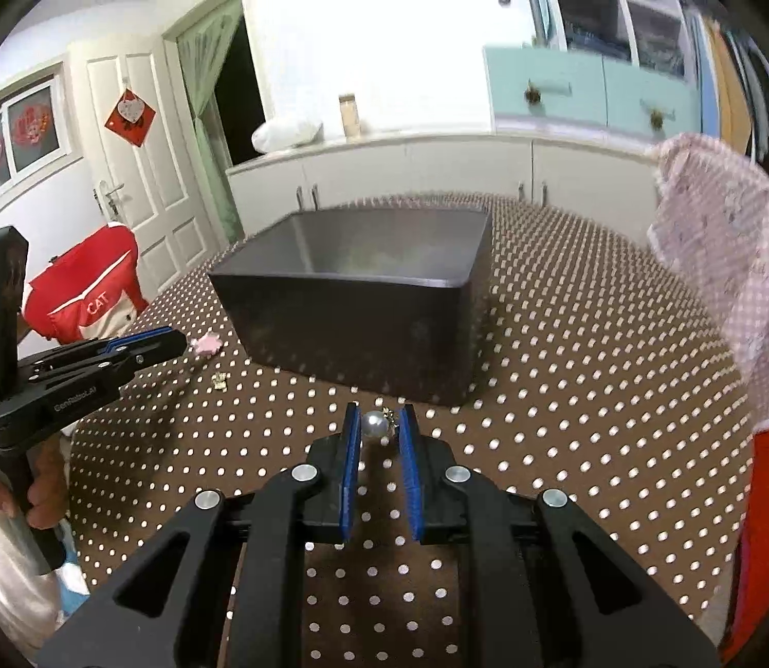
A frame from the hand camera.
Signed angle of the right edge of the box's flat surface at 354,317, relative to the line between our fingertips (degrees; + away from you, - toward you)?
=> -22
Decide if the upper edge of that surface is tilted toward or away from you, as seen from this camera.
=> toward
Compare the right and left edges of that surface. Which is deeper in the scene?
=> left
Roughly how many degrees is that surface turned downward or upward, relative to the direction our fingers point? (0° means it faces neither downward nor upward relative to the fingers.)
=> 28 degrees down
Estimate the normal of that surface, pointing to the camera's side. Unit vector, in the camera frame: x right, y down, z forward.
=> x=-0.36, y=0.62, z=-0.69
